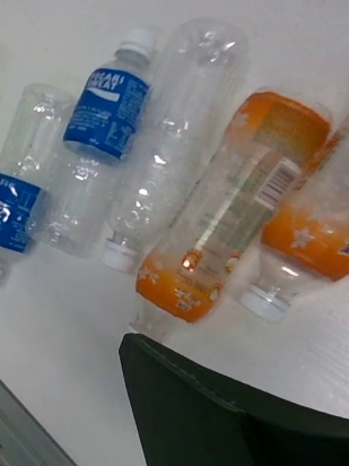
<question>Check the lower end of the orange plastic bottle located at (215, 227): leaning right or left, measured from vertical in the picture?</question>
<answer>Left.</answer>
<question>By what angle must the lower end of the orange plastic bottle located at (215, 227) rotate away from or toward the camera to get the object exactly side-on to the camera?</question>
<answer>Turn it away from the camera by 7°.</answer>
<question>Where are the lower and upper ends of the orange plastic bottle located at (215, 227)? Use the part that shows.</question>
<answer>(140, 333) and (304, 99)</answer>
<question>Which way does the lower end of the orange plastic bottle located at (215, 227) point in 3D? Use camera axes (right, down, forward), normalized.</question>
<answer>x=-0.53, y=0.84, z=-0.07</answer>
